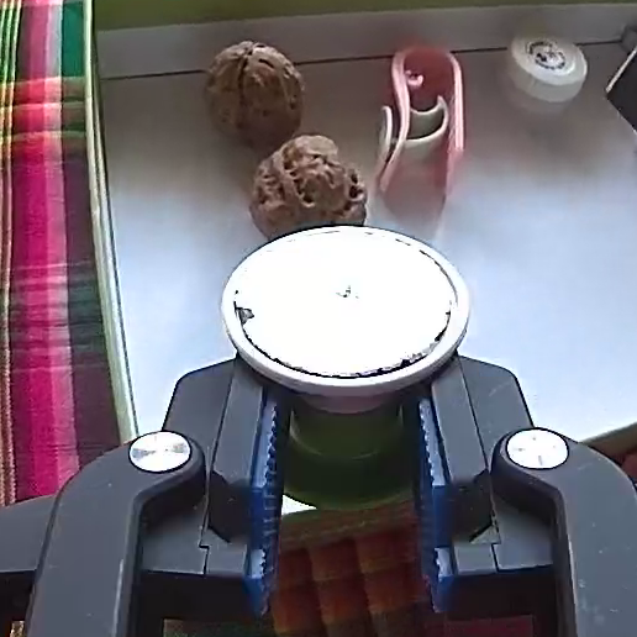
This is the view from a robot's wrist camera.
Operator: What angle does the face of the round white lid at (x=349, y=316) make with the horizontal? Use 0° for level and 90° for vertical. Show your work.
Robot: Normal (right, down, forward): x=-0.02, y=-0.68, z=-0.74
Up: x=0.13, y=-0.47, z=-0.88
Result: 17°
